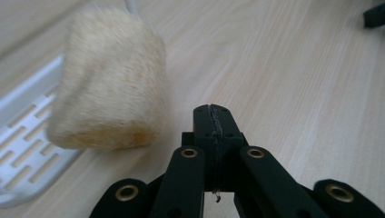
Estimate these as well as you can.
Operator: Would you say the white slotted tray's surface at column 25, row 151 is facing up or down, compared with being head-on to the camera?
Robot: Up
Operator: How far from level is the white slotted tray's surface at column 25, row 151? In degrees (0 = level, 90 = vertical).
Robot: 1°
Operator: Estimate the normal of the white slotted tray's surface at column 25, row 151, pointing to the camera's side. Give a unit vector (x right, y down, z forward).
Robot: x=0.04, y=-0.44, z=-0.90
